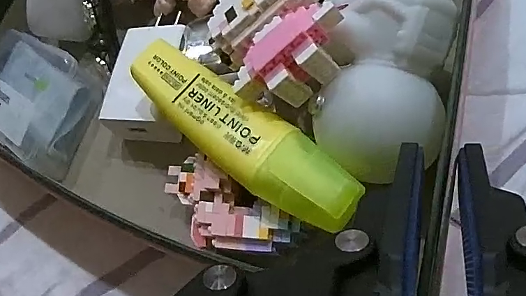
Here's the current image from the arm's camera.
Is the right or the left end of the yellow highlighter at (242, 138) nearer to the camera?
right
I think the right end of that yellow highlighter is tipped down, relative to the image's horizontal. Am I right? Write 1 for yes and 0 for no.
1
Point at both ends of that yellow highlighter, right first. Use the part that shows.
(353, 213) and (139, 54)
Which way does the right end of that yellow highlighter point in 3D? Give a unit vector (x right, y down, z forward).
(0.74, 0.50, -0.45)
